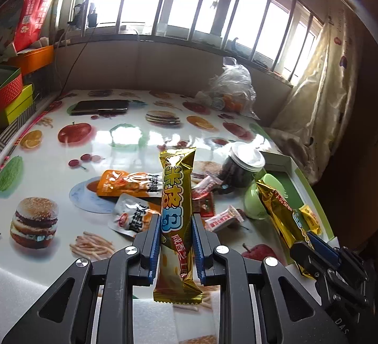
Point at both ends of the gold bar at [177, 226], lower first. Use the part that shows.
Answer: [176, 304] and [177, 146]
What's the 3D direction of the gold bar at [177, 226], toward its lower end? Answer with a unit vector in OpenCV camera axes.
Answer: x=0.03, y=0.86, z=-0.52
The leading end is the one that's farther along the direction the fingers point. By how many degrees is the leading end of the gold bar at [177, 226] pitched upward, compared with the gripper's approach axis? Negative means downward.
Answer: 46
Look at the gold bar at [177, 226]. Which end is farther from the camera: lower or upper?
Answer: the upper end
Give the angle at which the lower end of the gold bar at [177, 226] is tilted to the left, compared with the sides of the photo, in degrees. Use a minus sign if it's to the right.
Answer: 0
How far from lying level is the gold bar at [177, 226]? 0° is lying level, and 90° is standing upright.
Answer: 13°
